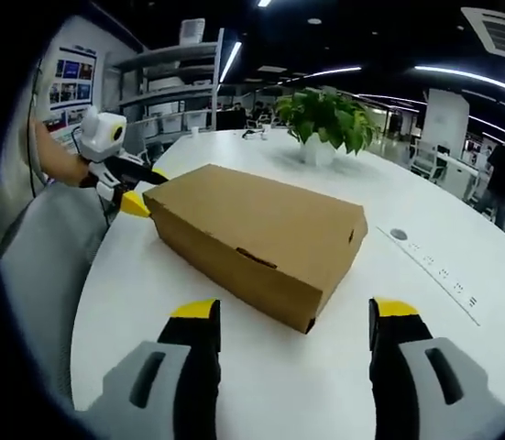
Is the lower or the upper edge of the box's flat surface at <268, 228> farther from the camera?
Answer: the upper edge
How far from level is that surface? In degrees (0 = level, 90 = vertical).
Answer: 1 deg
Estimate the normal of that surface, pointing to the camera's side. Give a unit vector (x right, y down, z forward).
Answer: [-0.05, -0.83, -0.55]
